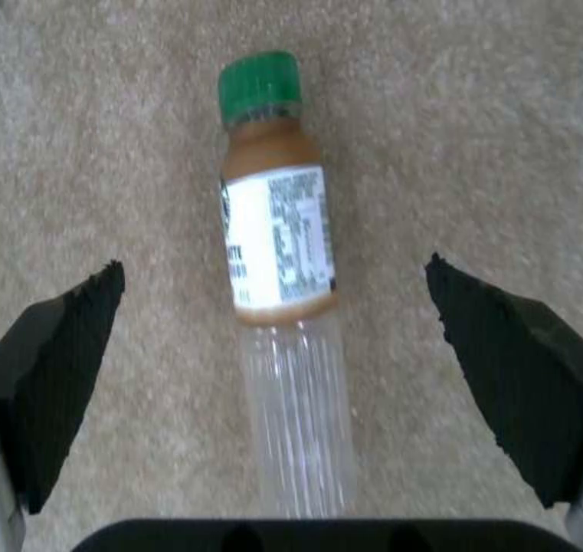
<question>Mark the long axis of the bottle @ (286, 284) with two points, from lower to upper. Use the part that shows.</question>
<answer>(319, 519) and (253, 55)</answer>
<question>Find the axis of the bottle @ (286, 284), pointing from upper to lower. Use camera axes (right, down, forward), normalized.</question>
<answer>(0.18, 0.97, 0.14)</answer>
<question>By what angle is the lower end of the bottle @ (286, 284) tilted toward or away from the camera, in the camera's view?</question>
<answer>away by 11 degrees</answer>
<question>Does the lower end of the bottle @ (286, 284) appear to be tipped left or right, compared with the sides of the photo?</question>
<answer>right</answer>
